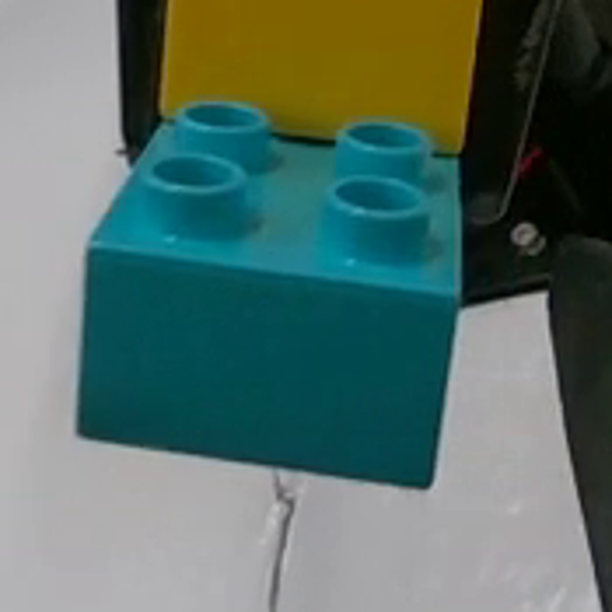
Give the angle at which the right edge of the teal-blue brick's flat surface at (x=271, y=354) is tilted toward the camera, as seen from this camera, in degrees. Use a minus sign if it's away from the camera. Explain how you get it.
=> Normal (right, down, forward): [-0.10, 0.40, -0.91]
Result: 8
